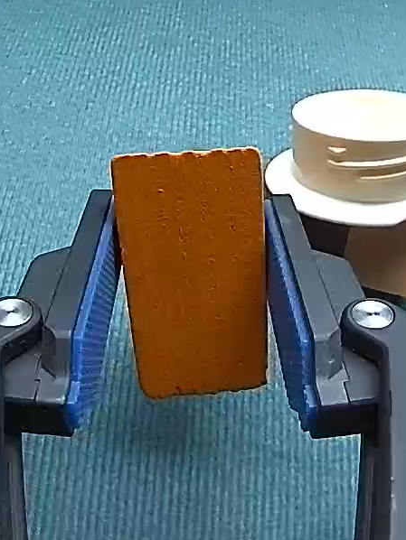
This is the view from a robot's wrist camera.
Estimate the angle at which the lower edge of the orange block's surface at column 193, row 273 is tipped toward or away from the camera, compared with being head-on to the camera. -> 21° away from the camera.
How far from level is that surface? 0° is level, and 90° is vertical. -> 42°.
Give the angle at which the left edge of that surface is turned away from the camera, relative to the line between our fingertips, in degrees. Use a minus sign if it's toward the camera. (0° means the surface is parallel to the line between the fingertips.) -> -2
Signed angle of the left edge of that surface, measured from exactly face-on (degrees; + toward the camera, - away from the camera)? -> 4
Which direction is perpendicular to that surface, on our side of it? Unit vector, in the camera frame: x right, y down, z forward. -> x=0.07, y=0.36, z=-0.93
